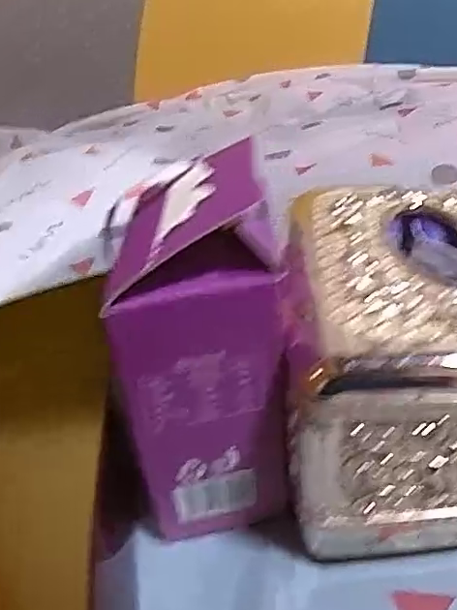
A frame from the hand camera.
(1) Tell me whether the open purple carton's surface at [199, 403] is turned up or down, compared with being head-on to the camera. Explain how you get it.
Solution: Normal (right, down, forward): x=0.06, y=0.47, z=-0.88
Result: down
